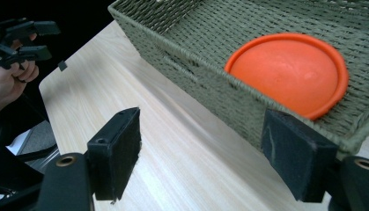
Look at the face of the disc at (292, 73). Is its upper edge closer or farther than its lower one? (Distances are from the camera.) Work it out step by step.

Normal (right, down, forward): x=-0.35, y=-0.46, z=-0.82
Result: farther

